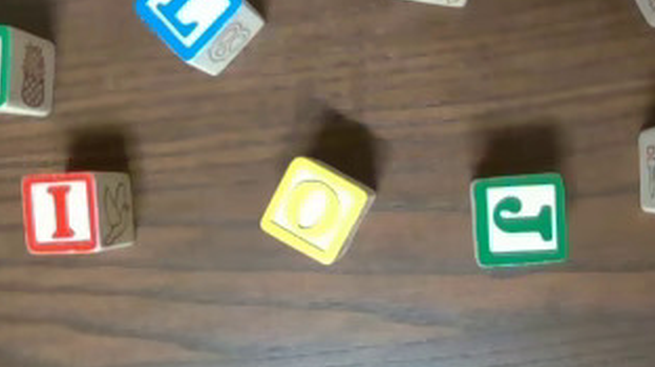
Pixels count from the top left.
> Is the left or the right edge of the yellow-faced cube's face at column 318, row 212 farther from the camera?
left
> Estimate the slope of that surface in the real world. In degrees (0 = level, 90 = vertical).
1 deg
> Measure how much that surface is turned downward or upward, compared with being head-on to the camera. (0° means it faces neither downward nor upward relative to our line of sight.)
down by 3 deg
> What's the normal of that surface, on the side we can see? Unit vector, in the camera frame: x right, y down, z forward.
x=-0.19, y=0.00, z=-0.98
